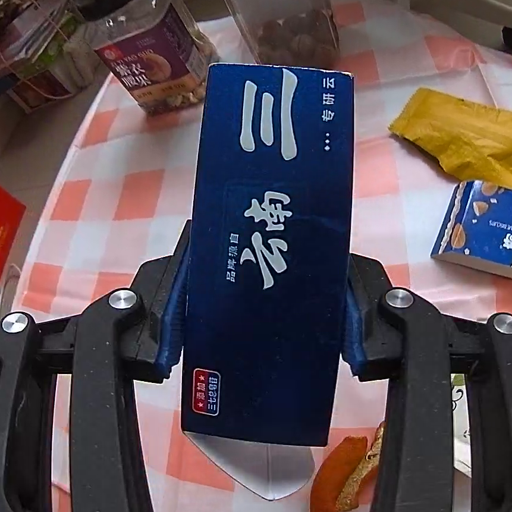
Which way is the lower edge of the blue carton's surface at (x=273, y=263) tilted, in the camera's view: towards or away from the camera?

Away.

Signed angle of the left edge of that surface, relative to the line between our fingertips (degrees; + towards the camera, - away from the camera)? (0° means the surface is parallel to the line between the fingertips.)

-2

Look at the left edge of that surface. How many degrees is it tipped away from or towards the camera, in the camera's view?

1° away.

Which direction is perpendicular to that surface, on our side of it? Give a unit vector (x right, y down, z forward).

[-0.06, 0.14, -0.99]

